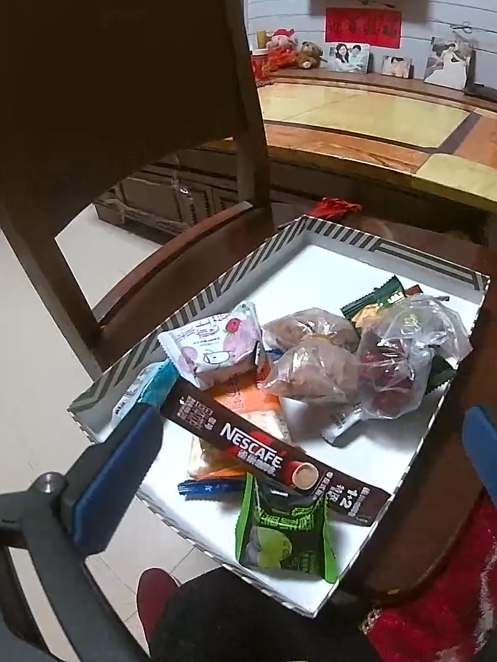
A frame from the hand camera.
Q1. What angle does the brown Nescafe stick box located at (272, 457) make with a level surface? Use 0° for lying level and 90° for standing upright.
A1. 21°

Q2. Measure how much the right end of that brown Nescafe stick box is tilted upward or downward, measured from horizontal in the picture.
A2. downward by 29°

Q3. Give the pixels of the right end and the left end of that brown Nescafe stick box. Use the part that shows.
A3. (382, 511) and (168, 393)

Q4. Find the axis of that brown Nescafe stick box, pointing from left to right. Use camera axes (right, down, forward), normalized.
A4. x=0.85, y=0.53, z=-0.08

